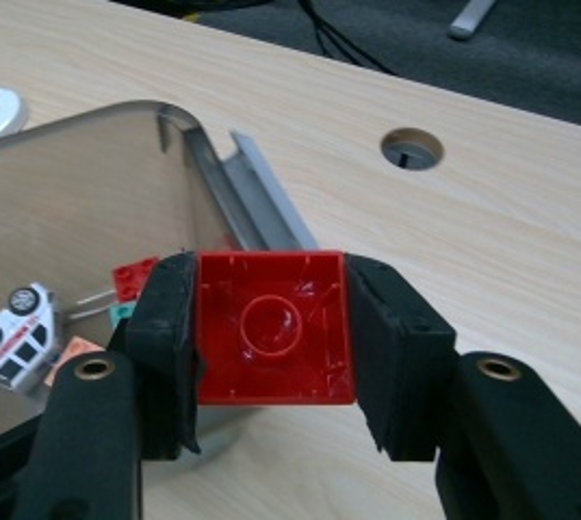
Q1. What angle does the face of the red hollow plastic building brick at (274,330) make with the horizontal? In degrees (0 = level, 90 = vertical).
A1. 12 degrees

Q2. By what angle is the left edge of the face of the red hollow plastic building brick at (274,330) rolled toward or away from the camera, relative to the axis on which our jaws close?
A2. 5 degrees away

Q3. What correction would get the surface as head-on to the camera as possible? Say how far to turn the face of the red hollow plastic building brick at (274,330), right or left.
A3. 0 degrees

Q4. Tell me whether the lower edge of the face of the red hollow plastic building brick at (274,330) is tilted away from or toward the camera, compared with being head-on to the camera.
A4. toward

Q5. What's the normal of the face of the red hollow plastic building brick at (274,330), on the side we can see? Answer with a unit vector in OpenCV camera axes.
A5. x=0.04, y=-0.37, z=-0.93

